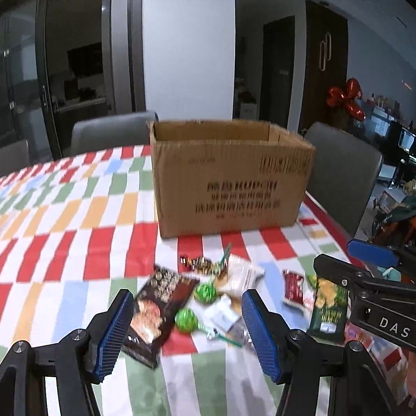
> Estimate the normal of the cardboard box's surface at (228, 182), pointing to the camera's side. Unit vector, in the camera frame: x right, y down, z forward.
x=0.20, y=0.58, z=-0.79
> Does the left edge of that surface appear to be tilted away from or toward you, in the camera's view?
Toward.
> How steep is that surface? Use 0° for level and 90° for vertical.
89°.
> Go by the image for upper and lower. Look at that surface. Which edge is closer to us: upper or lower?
The upper edge.
